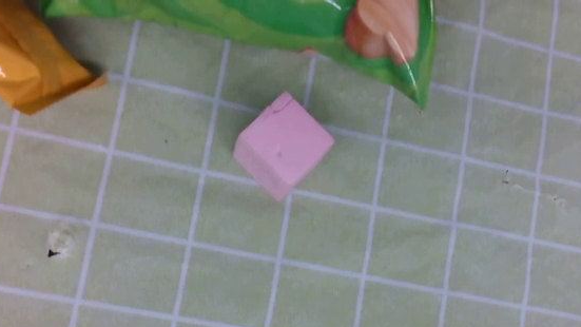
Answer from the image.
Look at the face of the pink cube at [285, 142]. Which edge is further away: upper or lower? The upper edge
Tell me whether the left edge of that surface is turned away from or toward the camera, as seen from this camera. Toward the camera
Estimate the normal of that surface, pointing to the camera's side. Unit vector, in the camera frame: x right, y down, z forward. (0.16, -0.28, -0.95)
